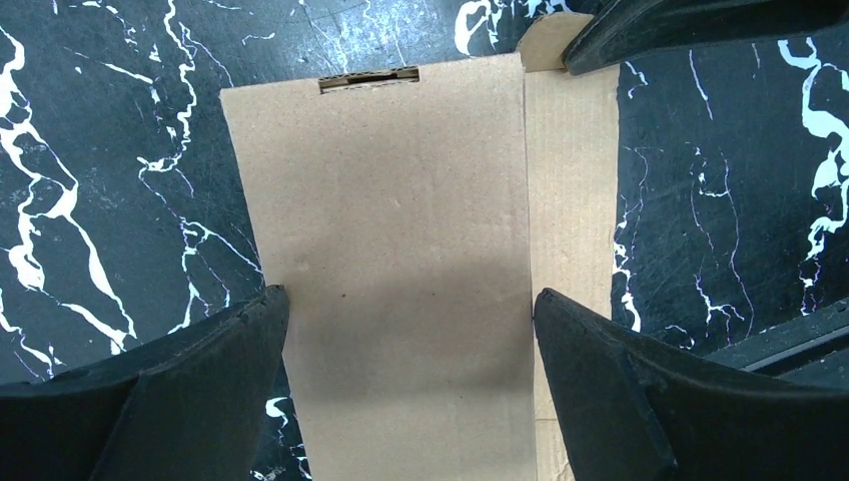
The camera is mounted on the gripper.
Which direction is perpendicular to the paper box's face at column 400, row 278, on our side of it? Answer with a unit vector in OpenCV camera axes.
(0.01, 0.30, -0.95)
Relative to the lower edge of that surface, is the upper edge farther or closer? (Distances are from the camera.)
Closer.
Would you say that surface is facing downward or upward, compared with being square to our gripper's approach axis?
Upward.
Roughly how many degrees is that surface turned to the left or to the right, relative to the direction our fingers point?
0°.
